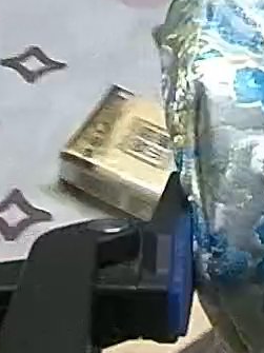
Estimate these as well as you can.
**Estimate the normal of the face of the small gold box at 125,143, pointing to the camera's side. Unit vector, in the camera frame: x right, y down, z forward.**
x=0.05, y=-0.56, z=-0.83

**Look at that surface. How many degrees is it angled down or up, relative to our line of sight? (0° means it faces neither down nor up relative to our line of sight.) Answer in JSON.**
{"direction": "up", "degrees": 36}

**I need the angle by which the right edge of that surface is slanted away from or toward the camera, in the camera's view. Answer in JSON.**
{"direction": "away", "degrees": 3}

